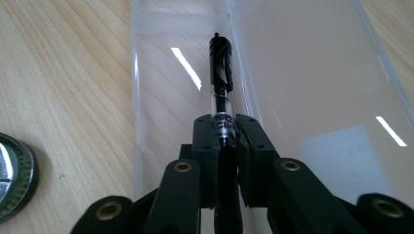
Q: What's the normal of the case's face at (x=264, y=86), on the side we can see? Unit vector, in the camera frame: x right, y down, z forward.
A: x=0.17, y=-0.34, z=-0.92
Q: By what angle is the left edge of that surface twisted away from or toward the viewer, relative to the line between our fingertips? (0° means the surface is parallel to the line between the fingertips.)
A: 9° toward
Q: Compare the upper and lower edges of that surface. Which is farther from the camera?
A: upper
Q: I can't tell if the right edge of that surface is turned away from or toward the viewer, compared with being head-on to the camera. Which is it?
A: away
